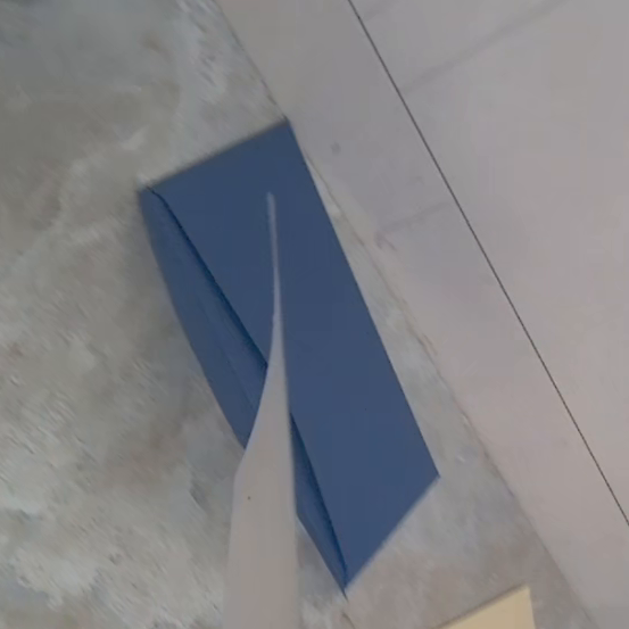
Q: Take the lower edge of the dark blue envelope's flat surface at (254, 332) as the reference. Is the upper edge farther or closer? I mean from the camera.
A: farther
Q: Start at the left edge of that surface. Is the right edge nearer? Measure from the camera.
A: no
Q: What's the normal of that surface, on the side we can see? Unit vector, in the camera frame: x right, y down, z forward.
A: x=0.69, y=-0.22, z=-0.69
